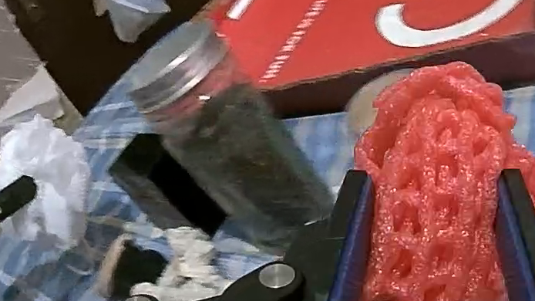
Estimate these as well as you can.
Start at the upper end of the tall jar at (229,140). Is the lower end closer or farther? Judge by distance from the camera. farther
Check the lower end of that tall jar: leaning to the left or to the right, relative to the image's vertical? right
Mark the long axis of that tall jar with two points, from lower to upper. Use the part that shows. (308,231) and (157,44)
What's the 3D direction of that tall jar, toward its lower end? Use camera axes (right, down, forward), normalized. [0.55, 0.68, 0.49]
